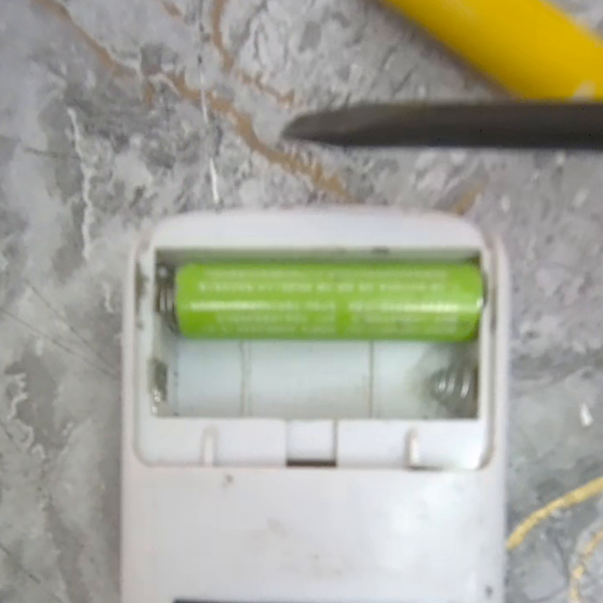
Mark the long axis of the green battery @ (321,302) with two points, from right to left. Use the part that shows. (483,304) and (160,300)
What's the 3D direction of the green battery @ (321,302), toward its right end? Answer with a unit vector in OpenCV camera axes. (1.00, 0.01, -0.07)
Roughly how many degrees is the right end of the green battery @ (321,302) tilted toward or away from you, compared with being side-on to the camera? toward by 2 degrees
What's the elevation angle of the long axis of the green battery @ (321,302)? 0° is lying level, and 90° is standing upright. 3 degrees
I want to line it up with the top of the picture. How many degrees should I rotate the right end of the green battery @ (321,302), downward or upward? turn it up by 1 degree
